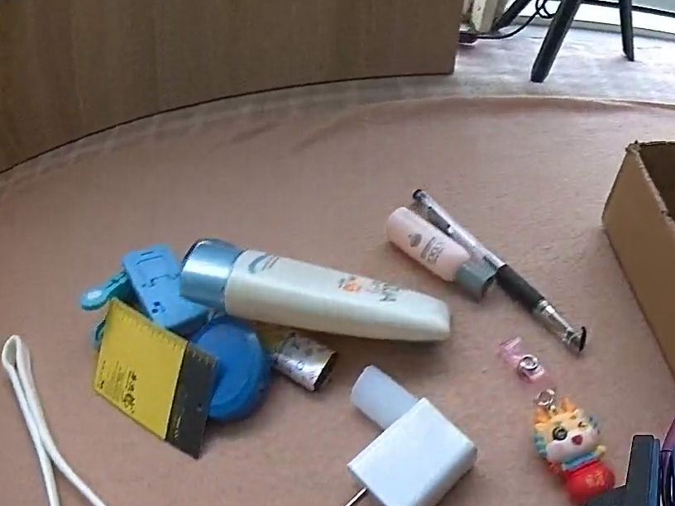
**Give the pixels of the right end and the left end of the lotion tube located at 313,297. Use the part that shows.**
450,326 and 181,266

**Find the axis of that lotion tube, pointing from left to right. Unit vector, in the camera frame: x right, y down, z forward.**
(0.96, 0.21, -0.16)

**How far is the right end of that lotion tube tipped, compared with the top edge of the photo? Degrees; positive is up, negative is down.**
-12

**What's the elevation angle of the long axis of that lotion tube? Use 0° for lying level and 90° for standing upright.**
9°.

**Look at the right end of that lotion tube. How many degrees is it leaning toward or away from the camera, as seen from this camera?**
Toward the camera by 12°.

